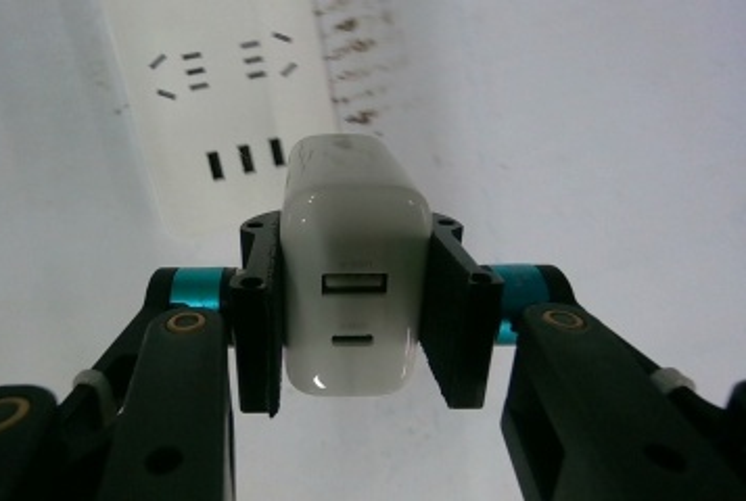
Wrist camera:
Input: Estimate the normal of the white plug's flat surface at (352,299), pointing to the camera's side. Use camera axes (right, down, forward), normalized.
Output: x=0.15, y=0.33, z=-0.93
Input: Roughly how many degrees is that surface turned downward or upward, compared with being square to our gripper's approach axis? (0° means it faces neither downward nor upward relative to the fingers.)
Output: Down by 1°.
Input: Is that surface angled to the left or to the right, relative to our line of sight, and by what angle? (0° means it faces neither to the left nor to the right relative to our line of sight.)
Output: Right by 7°.
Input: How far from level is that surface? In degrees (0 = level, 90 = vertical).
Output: 12°.
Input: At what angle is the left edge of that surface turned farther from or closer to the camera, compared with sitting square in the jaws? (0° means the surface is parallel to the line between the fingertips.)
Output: 0°.
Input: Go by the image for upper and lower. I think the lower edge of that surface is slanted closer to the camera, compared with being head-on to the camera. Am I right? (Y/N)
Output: N
